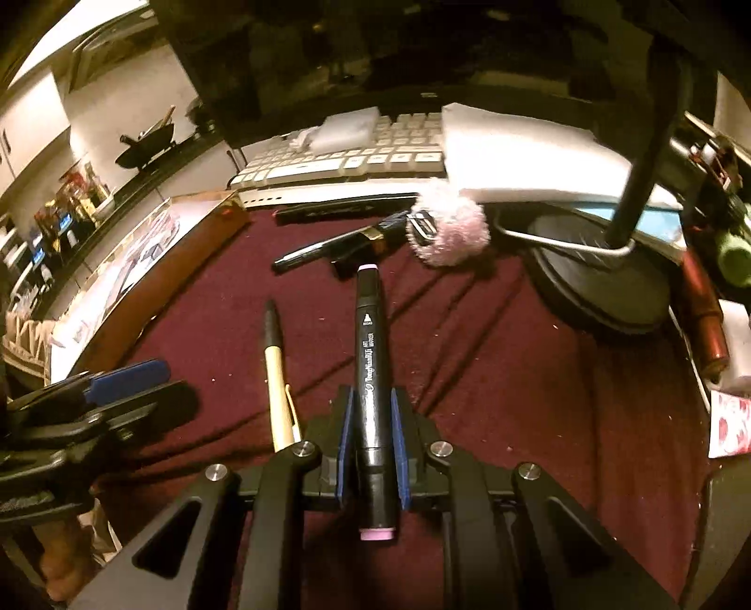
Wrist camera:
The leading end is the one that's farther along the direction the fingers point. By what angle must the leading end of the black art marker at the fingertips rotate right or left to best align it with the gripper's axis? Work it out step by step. Ends: upper (x=368, y=263); lower (x=380, y=541)
Axis, lower to upper (right, down, forward): (-0.04, -0.74, 0.67)
Fingers: (-0.01, -0.22, 0.98)
Result: Turn it right by 2°.
